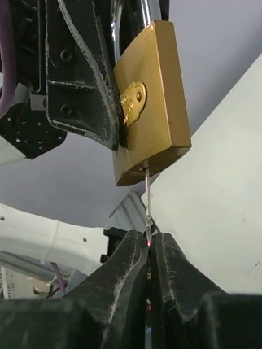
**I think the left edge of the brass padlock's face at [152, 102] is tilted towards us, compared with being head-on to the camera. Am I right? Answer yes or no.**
no

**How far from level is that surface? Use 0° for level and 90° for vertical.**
29°

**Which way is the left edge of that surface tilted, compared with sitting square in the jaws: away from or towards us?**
away

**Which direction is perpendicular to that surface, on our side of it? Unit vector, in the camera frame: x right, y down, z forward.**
x=-0.87, y=-0.01, z=-0.50

